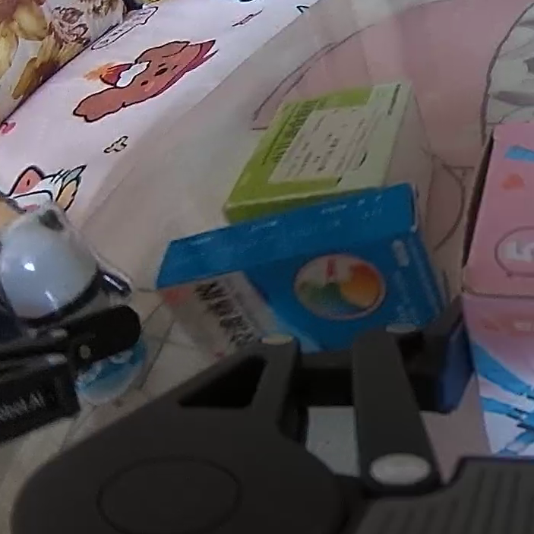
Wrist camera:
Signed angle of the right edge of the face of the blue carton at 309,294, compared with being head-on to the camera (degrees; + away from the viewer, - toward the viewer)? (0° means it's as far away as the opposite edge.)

-7

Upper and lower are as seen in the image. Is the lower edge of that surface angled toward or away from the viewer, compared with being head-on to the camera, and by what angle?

44° away

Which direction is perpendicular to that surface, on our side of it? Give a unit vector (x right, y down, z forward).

[-0.15, 0.66, -0.74]

